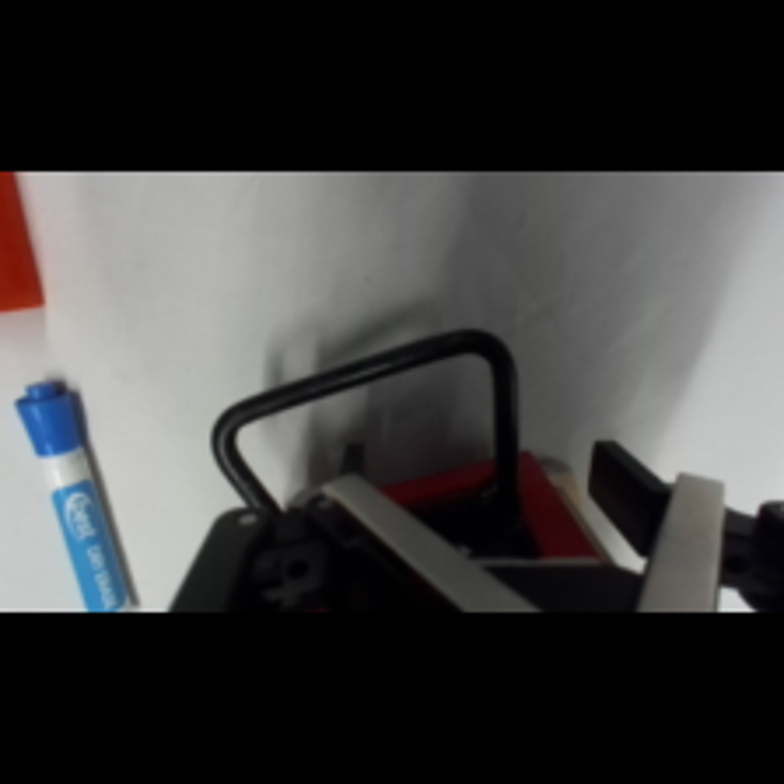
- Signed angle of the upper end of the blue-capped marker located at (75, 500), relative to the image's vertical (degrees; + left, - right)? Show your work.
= Ends: upper (39, 385); lower (112, 614)
Result: 17
